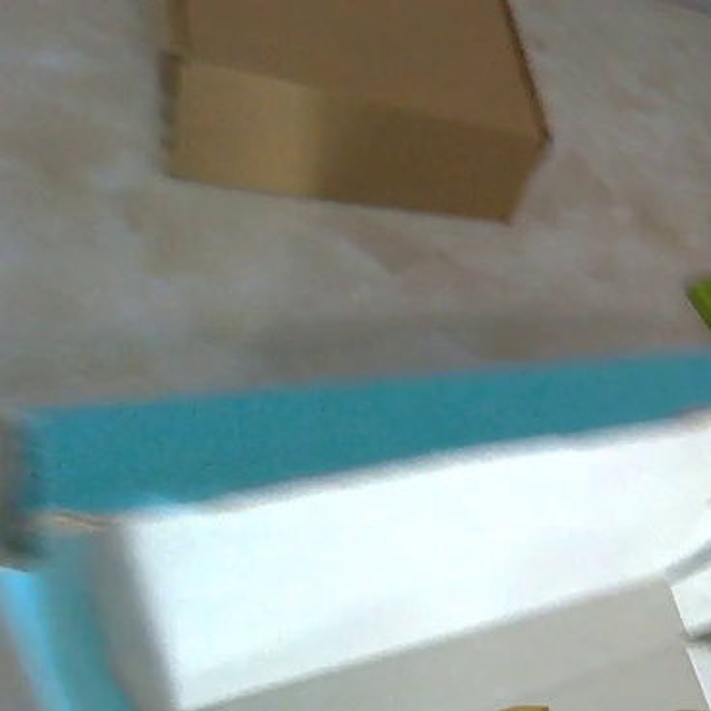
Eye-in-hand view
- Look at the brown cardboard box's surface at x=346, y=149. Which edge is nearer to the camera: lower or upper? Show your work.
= Normal (right, down, forward): (0.15, 0.75, -0.64)
Result: the upper edge
